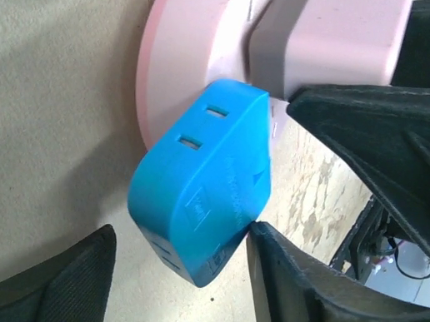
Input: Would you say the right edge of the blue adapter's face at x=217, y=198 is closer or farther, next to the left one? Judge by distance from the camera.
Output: Farther.
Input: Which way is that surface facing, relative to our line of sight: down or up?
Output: Down.
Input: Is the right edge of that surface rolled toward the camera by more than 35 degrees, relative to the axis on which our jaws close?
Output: No.
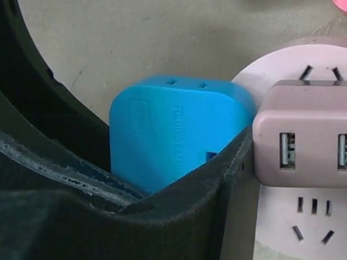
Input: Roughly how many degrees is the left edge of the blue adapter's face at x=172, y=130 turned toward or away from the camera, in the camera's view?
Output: 23 degrees away.
